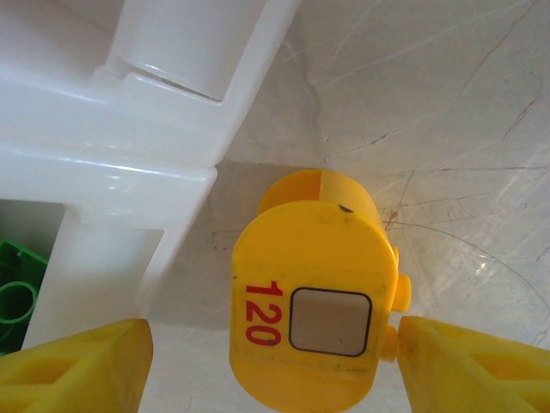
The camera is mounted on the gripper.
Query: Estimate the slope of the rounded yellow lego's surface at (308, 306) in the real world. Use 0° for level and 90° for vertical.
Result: 1 degree
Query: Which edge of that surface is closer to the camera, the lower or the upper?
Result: Upper
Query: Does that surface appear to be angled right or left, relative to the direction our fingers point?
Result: Left
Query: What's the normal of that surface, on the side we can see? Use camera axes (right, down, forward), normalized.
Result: x=-0.15, y=0.33, z=-0.93
